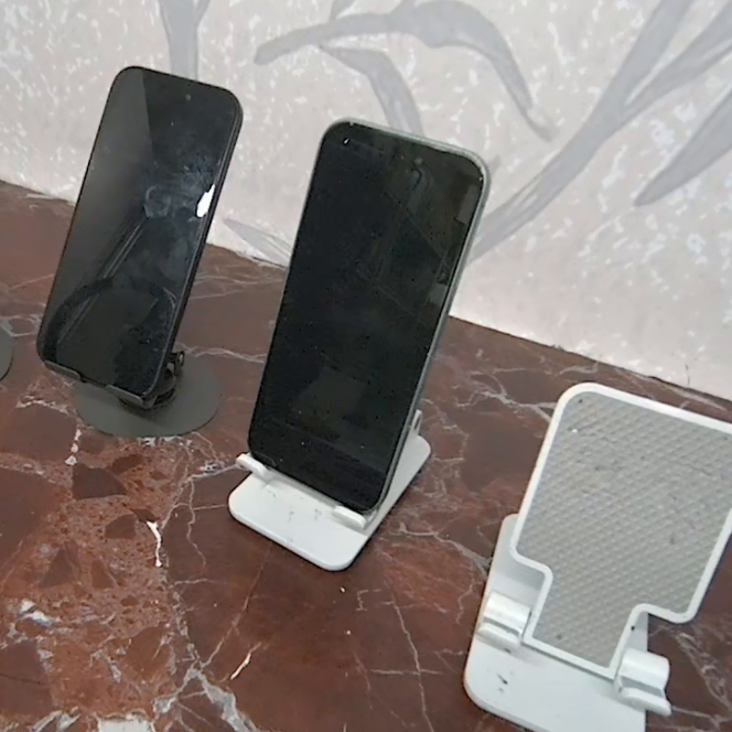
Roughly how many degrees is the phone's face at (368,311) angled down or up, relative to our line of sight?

5° down.

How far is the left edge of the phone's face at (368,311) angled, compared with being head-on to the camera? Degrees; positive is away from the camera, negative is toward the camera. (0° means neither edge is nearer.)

20

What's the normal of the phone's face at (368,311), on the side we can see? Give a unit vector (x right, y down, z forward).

(-0.35, 0.14, -0.93)

